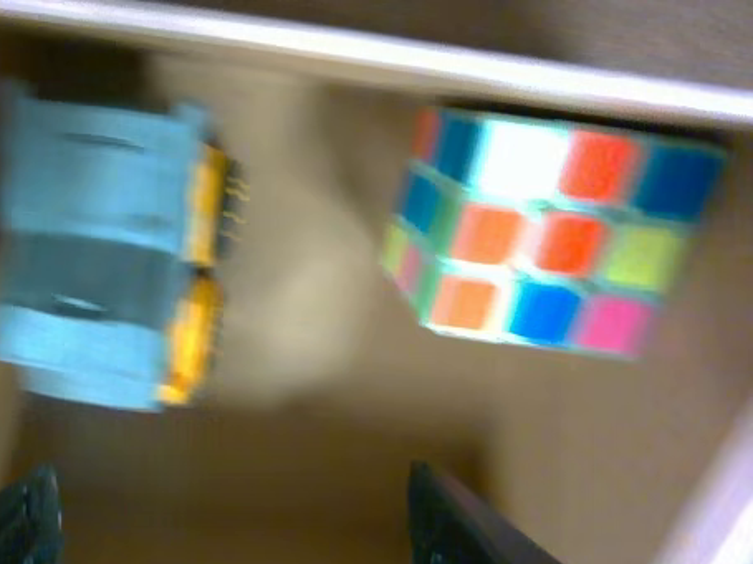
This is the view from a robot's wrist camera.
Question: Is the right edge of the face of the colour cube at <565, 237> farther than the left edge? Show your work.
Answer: Normal (right, down, forward): [0.19, 0.32, -0.93]
Result: Yep

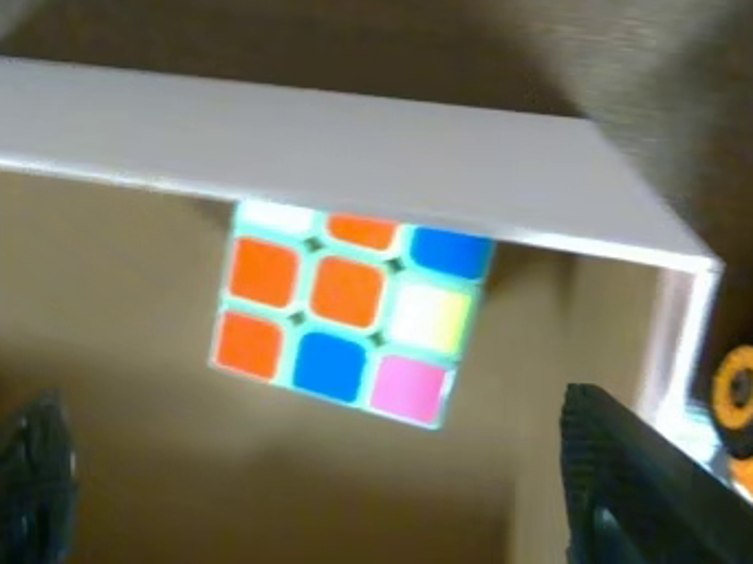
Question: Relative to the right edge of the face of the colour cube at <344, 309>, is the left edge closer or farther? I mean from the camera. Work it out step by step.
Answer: Normal (right, down, forward): [-0.17, 0.38, -0.91]
Result: Farther

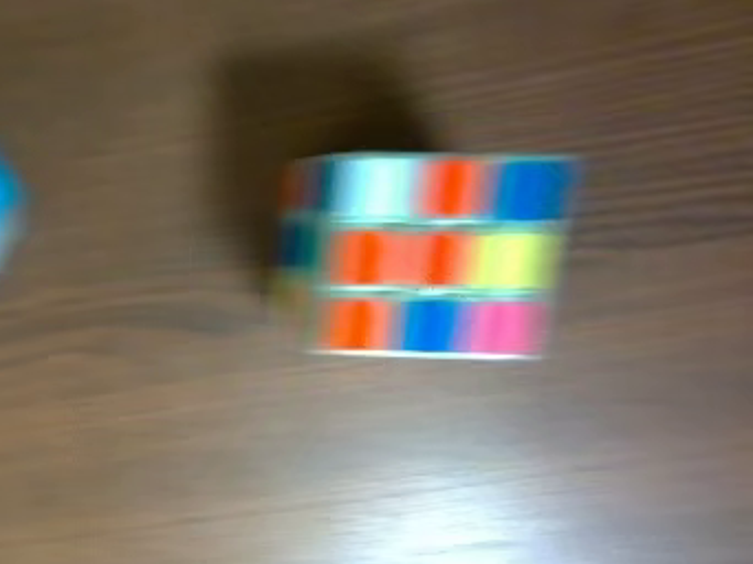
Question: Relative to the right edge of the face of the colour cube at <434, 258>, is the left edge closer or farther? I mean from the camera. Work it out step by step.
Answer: Normal (right, down, forward): [0.31, 0.14, -0.94]
Result: Closer

